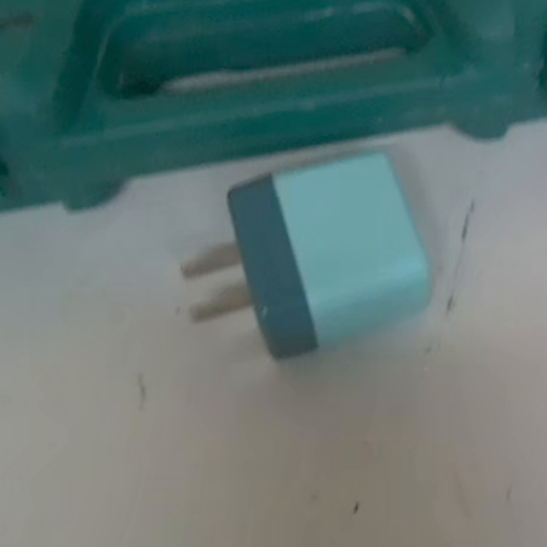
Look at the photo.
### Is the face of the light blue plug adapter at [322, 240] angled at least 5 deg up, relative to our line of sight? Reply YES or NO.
YES

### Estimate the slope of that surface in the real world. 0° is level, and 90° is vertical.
5 deg

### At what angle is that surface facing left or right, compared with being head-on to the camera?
4 deg left

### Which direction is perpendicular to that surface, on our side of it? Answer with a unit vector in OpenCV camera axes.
[-0.12, -0.42, -0.90]

